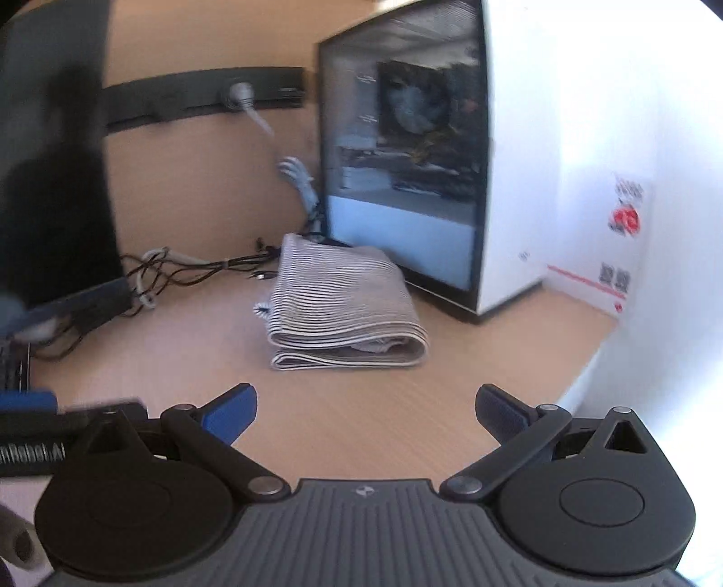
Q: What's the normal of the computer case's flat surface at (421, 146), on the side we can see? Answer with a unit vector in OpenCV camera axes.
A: [-0.80, 0.26, -0.53]
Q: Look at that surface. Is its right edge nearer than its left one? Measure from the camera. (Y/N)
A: Y
